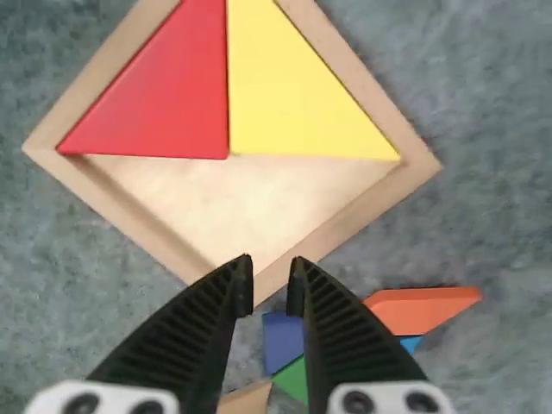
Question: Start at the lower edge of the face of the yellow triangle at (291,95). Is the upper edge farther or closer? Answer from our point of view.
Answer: closer

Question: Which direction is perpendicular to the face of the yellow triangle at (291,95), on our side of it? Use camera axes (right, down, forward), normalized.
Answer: (-0.01, 0.43, -0.90)

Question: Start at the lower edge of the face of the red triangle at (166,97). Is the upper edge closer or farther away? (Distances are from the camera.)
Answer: closer

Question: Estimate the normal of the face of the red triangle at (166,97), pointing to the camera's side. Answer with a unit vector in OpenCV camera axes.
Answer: (-0.01, 0.42, -0.91)

